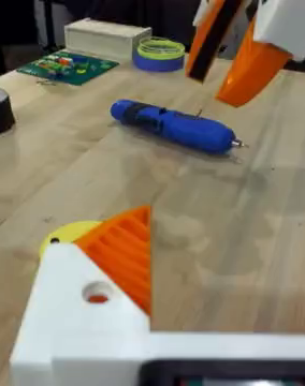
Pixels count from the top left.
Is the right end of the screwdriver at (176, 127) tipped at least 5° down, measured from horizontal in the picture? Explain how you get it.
Ends: right (242, 148); left (111, 106)
Result: yes
